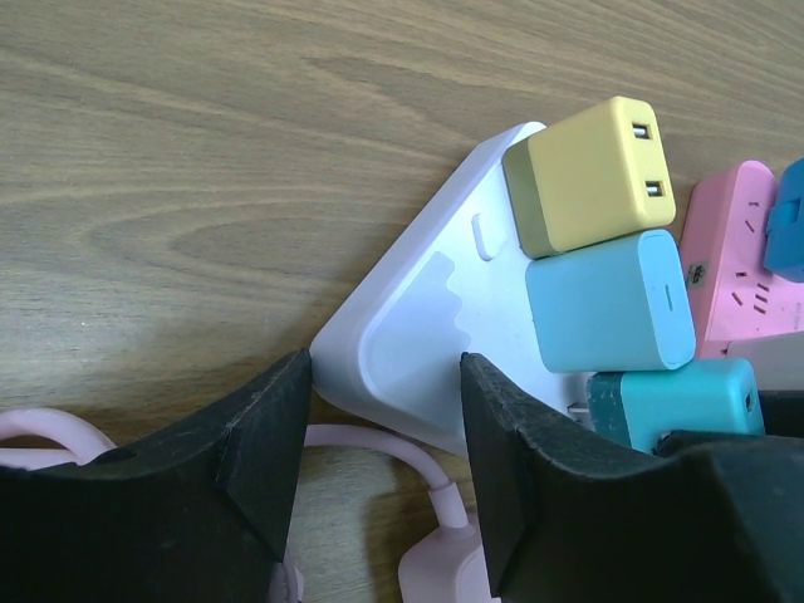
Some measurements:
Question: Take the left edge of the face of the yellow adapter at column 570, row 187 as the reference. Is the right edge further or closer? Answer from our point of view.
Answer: closer

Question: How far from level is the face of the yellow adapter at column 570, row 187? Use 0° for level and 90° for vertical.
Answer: 77°

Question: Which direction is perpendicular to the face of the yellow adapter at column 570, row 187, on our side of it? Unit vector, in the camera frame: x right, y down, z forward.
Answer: [-0.76, 0.16, -0.63]

